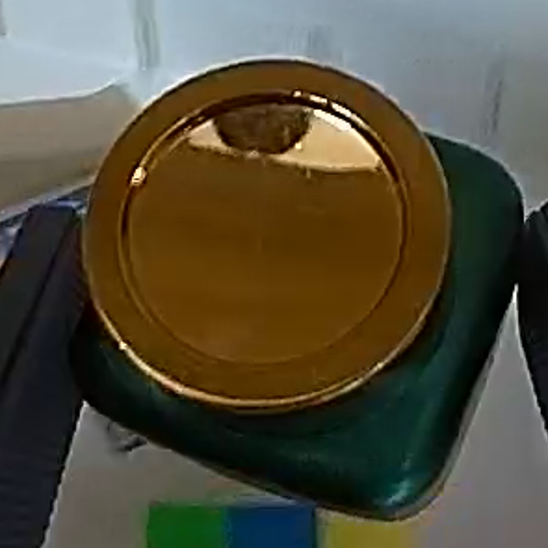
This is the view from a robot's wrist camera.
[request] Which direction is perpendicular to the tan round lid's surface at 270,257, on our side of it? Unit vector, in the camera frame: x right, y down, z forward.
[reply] x=-0.23, y=-0.32, z=-0.92
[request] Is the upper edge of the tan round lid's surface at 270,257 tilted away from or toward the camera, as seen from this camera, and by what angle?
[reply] 20° away from the camera
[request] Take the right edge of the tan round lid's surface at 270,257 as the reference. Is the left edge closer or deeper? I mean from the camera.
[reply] deeper
